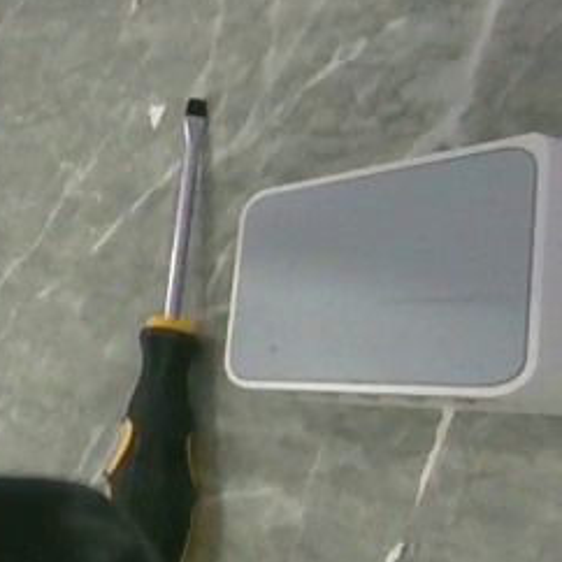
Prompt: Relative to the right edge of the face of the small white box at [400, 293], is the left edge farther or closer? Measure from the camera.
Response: Farther.

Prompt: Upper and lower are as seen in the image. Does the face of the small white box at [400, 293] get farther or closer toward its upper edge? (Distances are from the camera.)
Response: Farther.

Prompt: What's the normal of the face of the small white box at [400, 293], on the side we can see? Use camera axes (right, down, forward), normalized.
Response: [-0.74, -0.21, -0.64]

